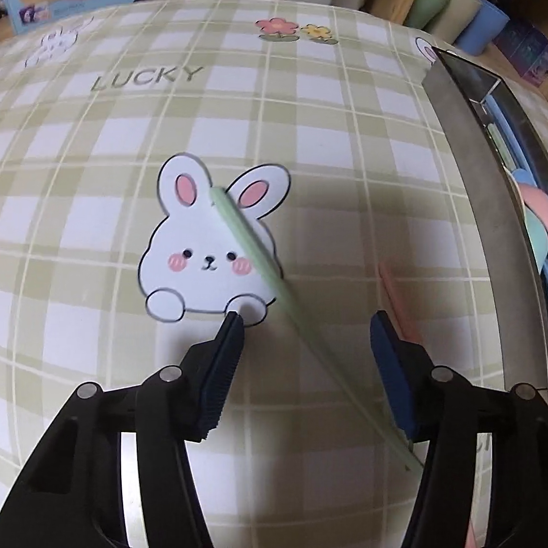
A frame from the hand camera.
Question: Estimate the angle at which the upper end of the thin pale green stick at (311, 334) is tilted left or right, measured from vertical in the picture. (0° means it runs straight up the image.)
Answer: 35 deg left

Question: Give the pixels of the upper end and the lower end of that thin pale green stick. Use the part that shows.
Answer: (214, 186) and (416, 472)

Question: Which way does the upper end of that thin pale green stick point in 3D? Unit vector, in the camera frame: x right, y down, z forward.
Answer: (-0.55, -0.82, 0.18)

